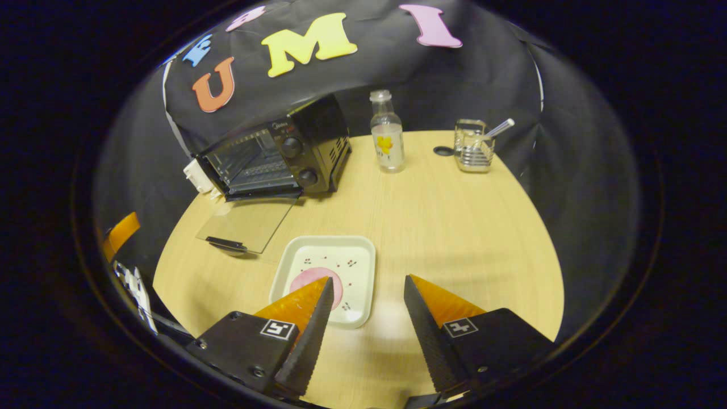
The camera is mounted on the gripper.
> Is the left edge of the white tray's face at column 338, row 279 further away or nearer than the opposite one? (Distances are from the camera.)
further away
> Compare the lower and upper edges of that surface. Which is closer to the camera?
the lower edge
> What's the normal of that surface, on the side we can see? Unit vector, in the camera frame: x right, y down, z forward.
[-0.21, -0.64, -0.74]
